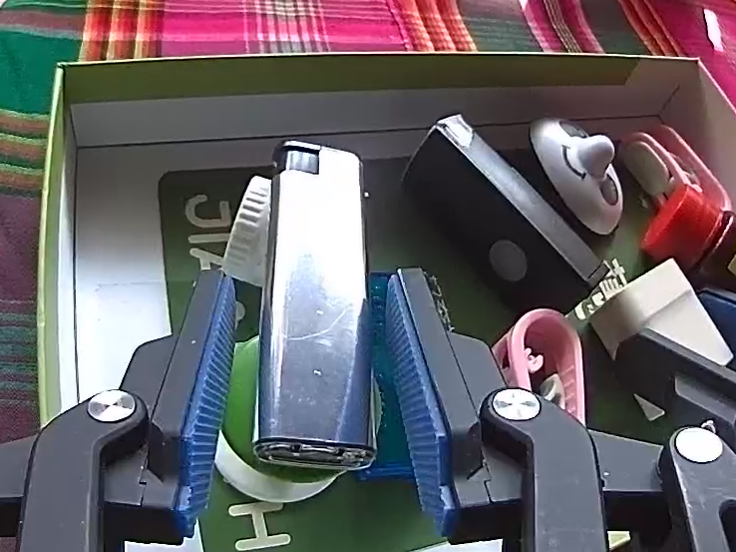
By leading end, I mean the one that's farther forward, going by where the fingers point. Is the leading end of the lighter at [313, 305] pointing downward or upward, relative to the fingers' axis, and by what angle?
Up by 28 degrees.
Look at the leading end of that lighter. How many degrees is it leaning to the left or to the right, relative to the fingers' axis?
Right by 1 degree.
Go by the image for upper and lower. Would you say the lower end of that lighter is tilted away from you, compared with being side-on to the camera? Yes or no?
No.
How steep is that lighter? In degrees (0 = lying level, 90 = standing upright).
5 degrees.
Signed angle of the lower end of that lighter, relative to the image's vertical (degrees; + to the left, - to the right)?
0
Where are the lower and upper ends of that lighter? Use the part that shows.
[313, 469] and [313, 141]
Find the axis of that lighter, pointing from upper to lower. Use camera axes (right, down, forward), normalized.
[0.06, 0.83, -0.55]
